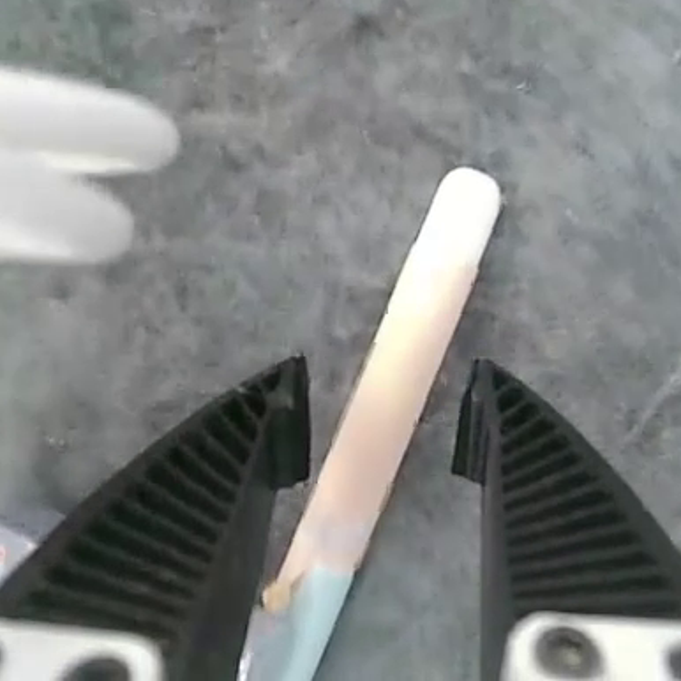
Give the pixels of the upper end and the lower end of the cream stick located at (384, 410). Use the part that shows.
(481, 171) and (274, 680)

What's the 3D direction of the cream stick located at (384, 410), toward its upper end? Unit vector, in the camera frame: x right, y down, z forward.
(0.38, -0.92, -0.10)

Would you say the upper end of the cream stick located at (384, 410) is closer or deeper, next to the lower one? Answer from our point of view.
Closer

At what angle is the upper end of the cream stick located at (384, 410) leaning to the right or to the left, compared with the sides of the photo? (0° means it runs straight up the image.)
Right by 22 degrees

